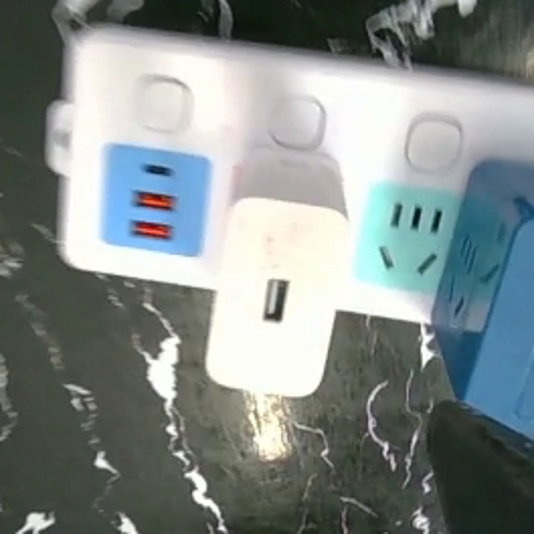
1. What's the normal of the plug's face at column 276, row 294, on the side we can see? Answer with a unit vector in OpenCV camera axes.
(-0.07, 0.32, -0.95)
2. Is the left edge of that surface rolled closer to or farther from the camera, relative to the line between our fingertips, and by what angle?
8° farther.
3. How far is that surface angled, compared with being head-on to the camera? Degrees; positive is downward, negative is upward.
21
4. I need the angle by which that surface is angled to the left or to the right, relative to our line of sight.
4° left.
